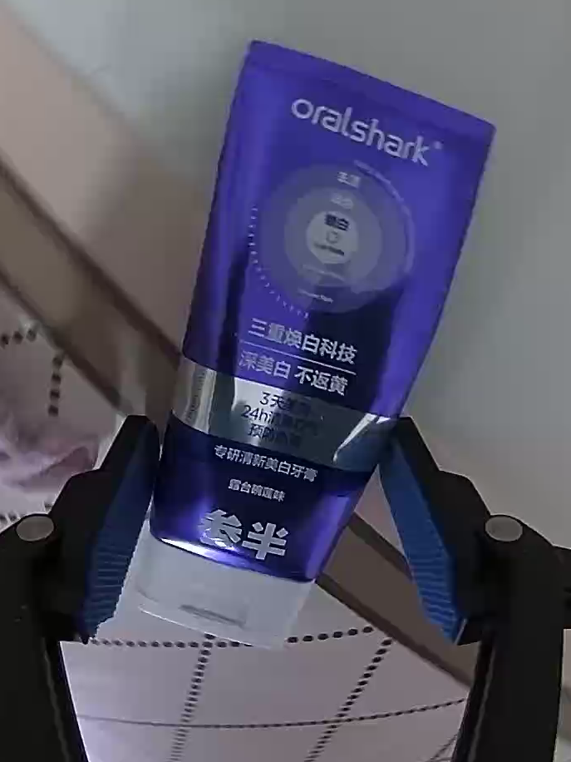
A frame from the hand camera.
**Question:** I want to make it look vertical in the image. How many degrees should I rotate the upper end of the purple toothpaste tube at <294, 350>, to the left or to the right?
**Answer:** Turn it 14 degrees left

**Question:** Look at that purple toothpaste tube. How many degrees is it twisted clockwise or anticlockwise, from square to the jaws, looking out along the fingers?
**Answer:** 12 degrees clockwise

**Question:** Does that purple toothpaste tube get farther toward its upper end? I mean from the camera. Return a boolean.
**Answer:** False

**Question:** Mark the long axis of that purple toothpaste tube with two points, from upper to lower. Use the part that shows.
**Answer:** <361, 62> and <217, 634>

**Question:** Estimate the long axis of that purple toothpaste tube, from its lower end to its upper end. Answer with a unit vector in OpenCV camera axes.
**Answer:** x=0.22, y=-0.89, z=-0.40

